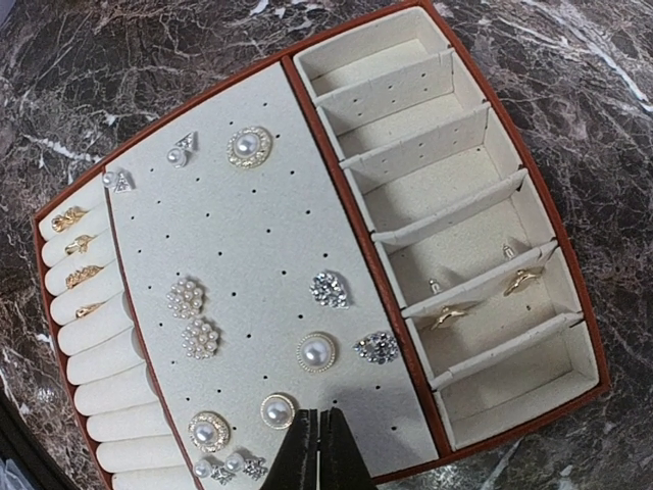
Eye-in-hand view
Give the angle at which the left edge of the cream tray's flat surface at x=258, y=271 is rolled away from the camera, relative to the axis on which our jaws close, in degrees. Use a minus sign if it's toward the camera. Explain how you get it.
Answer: Normal (right, down, forward): x=-0.20, y=-0.10, z=-0.97
Line between the fingertips: x=1.00, y=-0.01, z=0.02
Result: 13
